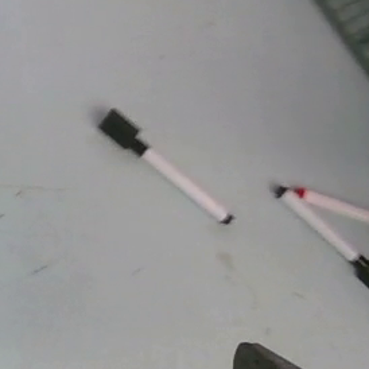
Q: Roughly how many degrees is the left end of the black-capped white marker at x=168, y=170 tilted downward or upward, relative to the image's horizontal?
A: 39° upward.
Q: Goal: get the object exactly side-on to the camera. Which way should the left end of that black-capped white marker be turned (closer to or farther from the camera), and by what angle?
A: Turn it 7° farther from the camera.
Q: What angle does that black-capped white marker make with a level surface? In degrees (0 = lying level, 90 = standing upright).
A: 2°.
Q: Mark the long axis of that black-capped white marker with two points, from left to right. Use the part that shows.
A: x=104, y=118 and x=231, y=222
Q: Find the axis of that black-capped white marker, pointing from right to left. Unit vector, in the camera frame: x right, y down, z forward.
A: x=-0.76, y=-0.63, z=-0.15
